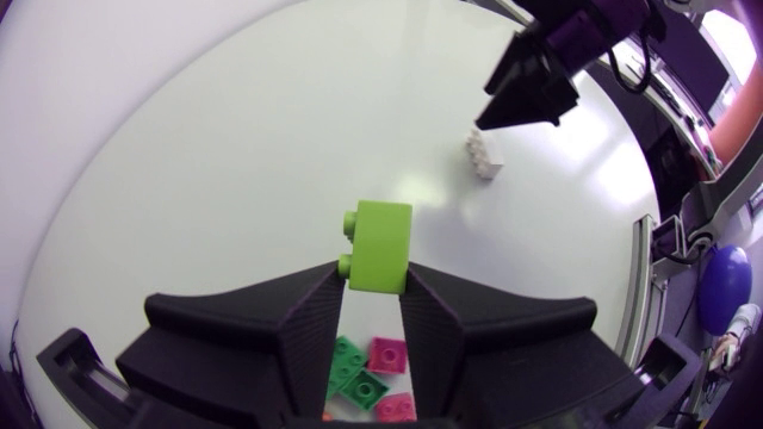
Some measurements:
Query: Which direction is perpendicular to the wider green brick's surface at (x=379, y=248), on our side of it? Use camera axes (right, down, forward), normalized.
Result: [0.00, -0.16, -0.99]
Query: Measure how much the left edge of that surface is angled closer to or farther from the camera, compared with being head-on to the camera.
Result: 0 degrees
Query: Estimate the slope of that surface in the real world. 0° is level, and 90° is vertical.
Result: 16 degrees
